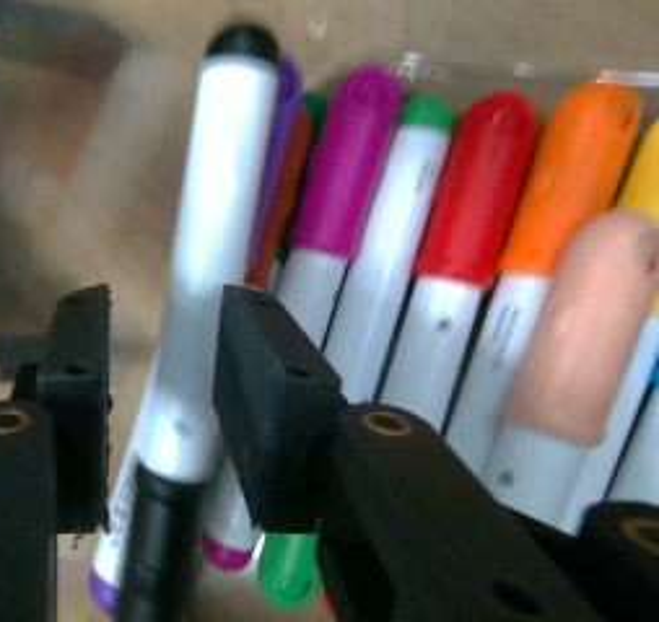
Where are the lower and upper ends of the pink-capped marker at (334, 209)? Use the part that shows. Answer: (294, 336) and (378, 66)
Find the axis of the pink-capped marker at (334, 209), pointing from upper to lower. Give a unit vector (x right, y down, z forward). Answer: [-0.29, 0.96, 0.02]
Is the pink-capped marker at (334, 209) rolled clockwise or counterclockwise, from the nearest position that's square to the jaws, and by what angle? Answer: 15° clockwise.
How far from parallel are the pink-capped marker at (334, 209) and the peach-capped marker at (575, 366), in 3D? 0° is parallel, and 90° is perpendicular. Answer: 1°.
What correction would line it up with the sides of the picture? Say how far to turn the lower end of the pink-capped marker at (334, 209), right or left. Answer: Turn it 17° right.
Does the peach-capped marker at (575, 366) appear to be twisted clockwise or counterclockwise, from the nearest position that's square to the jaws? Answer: Clockwise.
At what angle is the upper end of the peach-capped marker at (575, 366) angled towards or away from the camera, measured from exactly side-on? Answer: 1° towards the camera.
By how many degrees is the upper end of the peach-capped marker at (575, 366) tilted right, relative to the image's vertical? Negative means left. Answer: 20
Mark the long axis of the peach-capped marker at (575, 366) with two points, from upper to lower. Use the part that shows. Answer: (633, 211) and (521, 511)
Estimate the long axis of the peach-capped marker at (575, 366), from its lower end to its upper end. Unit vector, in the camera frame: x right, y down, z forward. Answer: [0.27, -0.96, -0.03]
